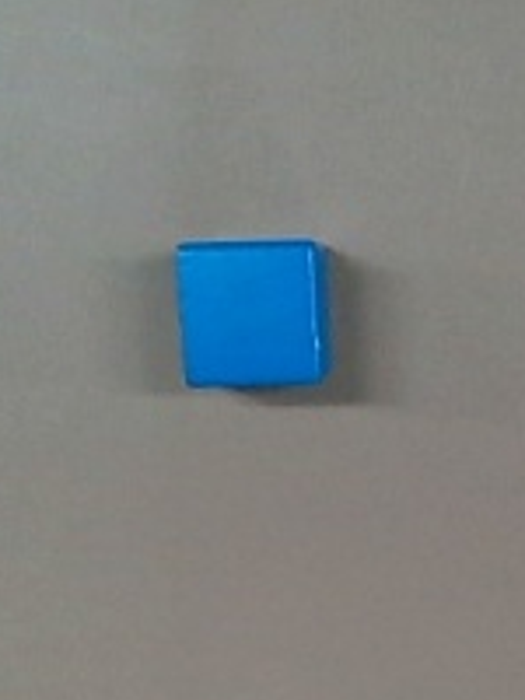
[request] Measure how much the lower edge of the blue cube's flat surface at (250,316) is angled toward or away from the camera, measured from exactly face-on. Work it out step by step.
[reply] Normal (right, down, forward): (-0.15, 0.07, -0.99)
Result: 3° away from the camera
